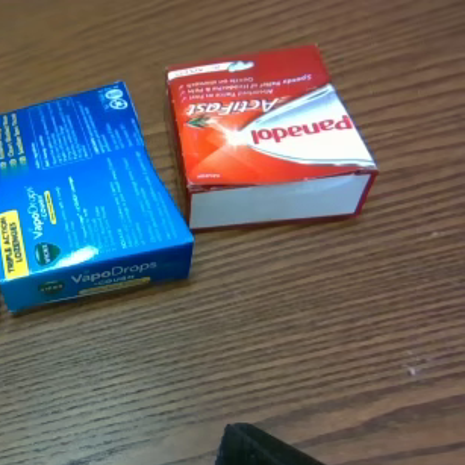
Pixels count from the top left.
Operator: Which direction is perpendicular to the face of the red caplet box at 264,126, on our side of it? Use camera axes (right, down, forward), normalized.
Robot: (0.15, -0.58, -0.80)
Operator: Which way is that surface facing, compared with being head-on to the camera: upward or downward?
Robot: Up.
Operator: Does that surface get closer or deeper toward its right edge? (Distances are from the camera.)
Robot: Deeper.
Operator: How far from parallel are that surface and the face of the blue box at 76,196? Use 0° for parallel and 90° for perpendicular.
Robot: 2°.
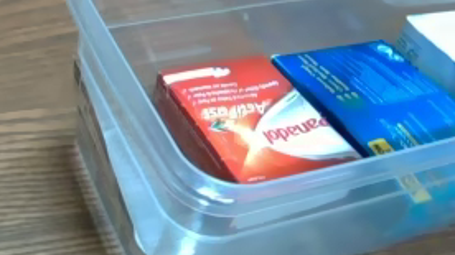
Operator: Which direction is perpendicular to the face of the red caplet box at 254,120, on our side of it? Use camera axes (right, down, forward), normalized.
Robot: (0.28, -0.69, -0.66)
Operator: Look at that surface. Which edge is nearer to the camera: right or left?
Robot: Left.
